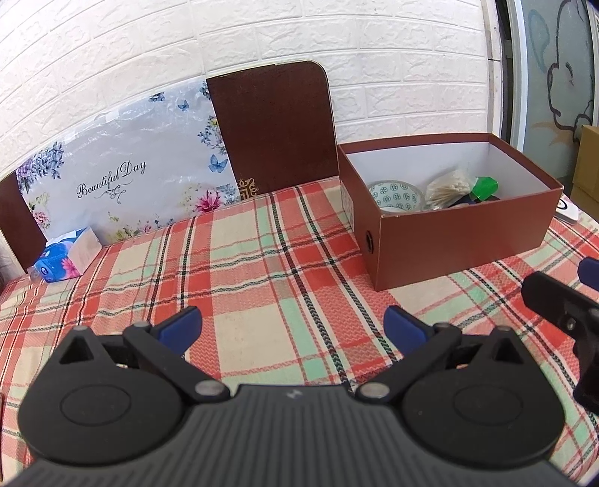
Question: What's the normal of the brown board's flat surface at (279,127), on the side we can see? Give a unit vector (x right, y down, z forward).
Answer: [0.23, 0.52, -0.83]

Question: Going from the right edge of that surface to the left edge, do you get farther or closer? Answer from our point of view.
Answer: closer

